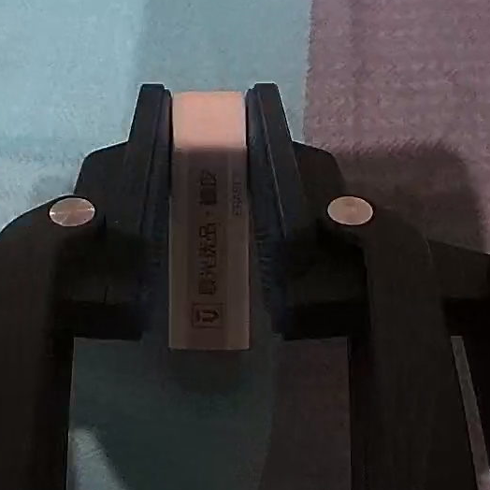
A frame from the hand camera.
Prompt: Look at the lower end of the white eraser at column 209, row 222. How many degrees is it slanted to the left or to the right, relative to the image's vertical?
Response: left by 1 deg

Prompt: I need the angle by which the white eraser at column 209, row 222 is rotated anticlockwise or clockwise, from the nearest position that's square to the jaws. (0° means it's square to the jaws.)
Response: clockwise by 1 deg

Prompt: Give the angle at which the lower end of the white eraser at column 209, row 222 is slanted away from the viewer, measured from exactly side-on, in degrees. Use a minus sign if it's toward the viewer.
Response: 5

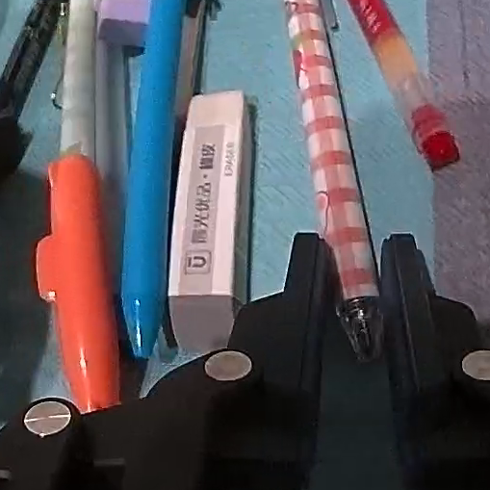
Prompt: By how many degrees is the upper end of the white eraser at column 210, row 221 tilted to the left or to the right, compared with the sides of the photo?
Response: right by 5 deg

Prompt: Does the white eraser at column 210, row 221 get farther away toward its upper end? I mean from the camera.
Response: yes

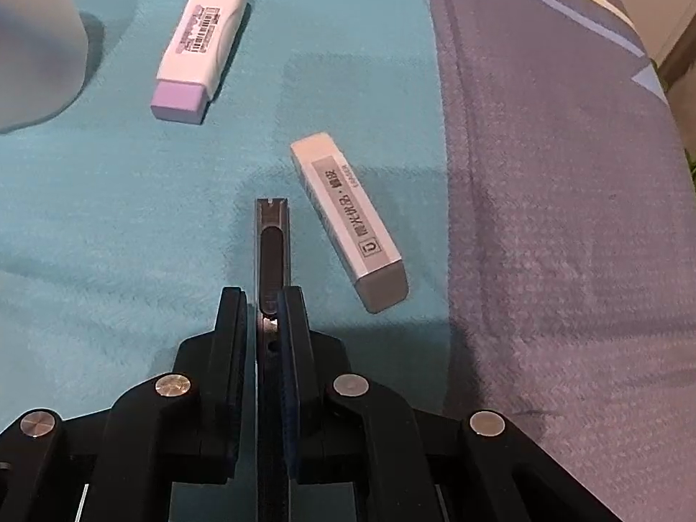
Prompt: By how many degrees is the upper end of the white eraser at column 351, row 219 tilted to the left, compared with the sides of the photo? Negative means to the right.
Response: 27

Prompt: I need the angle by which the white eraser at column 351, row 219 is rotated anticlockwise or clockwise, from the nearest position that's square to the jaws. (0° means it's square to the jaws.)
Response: anticlockwise by 29 deg

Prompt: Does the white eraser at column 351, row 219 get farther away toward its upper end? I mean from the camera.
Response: yes

